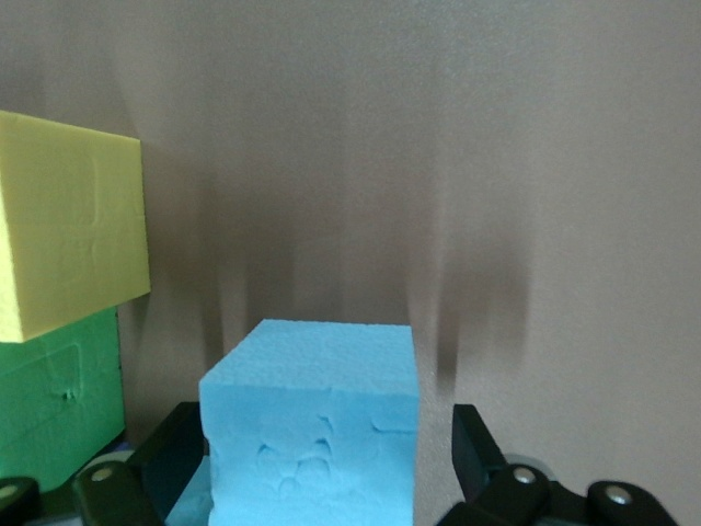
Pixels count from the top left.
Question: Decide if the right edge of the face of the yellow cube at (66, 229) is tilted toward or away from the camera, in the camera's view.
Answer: away from the camera

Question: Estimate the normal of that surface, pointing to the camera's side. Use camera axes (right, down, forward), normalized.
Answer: [0.99, 0.01, -0.10]

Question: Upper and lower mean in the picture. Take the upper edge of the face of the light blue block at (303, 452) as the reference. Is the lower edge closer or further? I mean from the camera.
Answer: further

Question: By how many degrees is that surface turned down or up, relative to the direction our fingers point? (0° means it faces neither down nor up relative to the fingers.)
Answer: down by 4 degrees

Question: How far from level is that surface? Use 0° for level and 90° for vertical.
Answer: 2 degrees

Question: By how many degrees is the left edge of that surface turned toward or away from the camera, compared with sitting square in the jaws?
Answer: away from the camera by 3 degrees

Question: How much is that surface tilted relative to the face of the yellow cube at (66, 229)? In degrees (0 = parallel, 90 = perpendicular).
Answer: 88 degrees

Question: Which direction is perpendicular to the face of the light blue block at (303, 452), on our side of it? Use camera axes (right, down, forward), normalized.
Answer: [-0.07, 0.15, -0.99]

